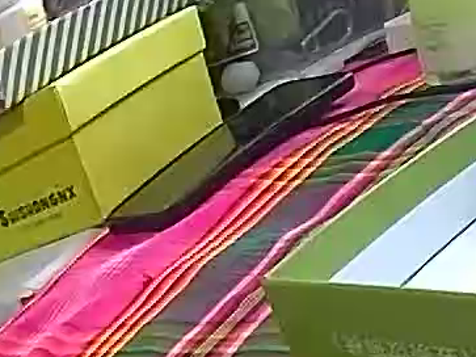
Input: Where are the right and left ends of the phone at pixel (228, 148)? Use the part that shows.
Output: (347, 68) and (116, 238)
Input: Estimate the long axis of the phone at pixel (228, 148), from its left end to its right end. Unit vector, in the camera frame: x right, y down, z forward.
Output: x=0.72, y=-0.51, z=0.46
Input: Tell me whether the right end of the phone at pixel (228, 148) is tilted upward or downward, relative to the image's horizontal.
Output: Upward
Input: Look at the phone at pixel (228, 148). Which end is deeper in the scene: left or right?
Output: The right end
